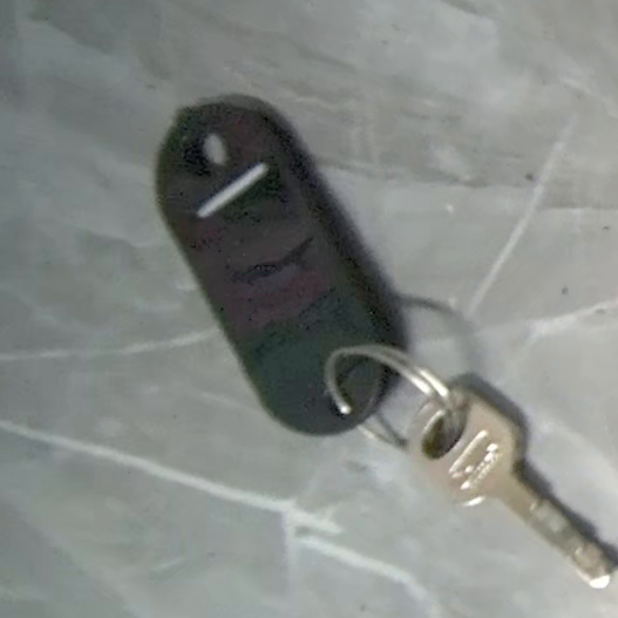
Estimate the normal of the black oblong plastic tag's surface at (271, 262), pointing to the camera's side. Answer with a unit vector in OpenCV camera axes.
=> [-0.76, 0.01, -0.65]
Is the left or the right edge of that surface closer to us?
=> right
